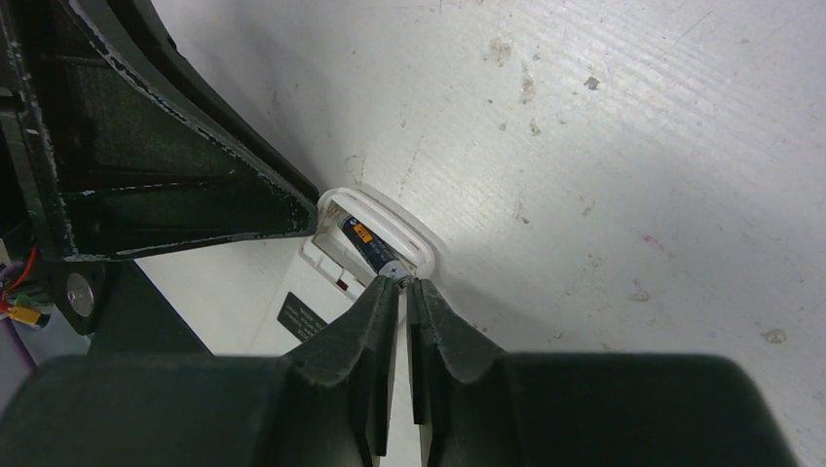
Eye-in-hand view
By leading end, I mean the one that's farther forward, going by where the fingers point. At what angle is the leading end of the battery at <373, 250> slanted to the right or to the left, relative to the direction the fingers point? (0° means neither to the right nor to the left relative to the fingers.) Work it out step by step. Ends: upper <342, 218>; lower <404, 280>
Axis, lower to upper (right, down, forward): x=-0.67, y=-0.61, z=0.43
Fingers: x=-0.01, y=-0.77, z=0.64
Result: To the left by 42°.
